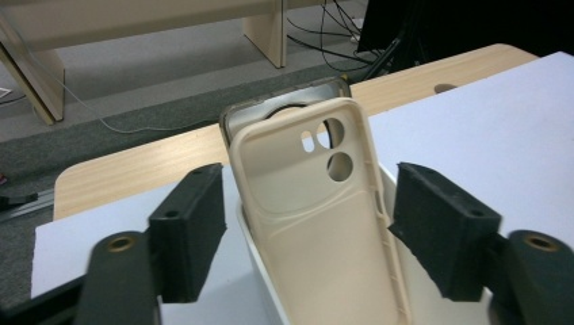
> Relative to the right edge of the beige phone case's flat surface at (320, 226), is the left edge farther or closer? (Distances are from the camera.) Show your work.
Normal (right, down, forward): x=0.34, y=0.09, z=-0.94
Result: Closer
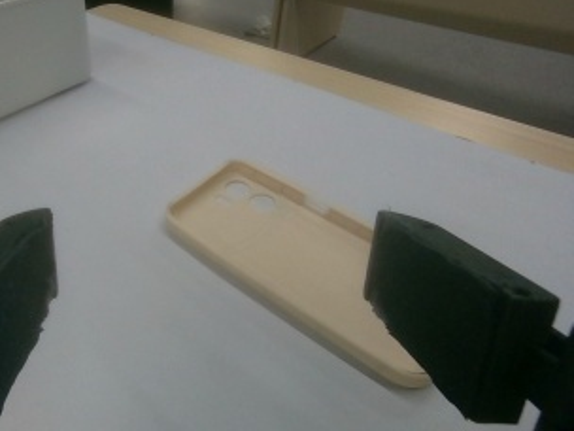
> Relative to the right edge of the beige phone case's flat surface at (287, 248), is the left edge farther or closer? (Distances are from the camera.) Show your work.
Normal (right, down, forward): x=0.14, y=-0.71, z=-0.69
Result: Closer
